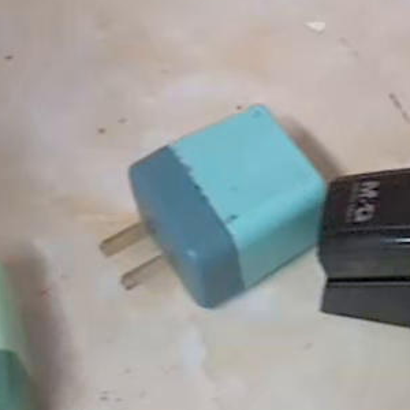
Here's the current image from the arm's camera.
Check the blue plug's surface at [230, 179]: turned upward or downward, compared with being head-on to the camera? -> up
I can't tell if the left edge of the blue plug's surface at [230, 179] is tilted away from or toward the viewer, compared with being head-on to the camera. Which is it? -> away
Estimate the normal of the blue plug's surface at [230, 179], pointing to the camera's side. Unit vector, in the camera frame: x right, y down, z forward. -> x=-0.14, y=-0.62, z=-0.77
